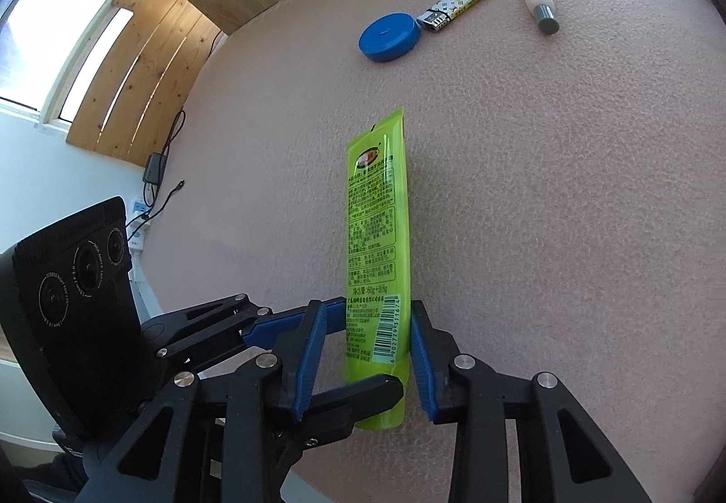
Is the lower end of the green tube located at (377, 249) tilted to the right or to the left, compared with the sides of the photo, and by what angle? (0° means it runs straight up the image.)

0 deg

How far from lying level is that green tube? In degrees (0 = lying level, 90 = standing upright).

4 deg

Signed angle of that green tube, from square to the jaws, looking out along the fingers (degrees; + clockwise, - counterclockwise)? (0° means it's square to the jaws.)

0

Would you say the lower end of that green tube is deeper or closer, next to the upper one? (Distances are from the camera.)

closer

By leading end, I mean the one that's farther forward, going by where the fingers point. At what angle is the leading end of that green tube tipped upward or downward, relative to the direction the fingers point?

58 deg upward

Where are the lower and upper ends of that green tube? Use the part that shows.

(377, 390) and (375, 107)

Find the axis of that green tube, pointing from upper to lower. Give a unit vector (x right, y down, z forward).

[-0.01, 0.97, -0.24]

